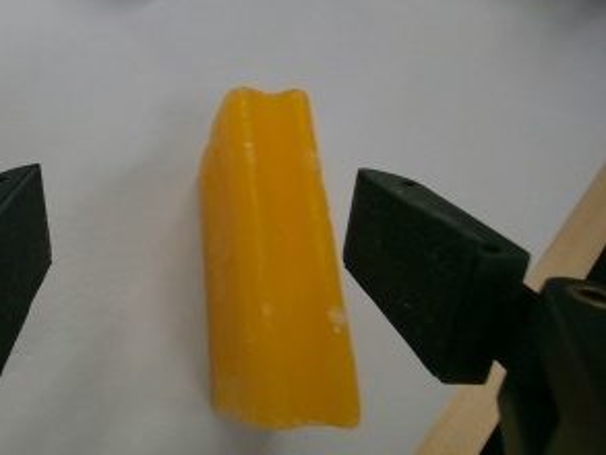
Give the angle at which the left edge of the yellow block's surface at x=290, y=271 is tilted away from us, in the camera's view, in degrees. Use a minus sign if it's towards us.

-18

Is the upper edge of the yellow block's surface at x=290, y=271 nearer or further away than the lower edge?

further away

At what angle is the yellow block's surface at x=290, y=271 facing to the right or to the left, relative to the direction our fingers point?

right by 3 degrees

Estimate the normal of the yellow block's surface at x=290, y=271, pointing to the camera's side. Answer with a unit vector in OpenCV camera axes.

(0.32, -0.27, -0.91)

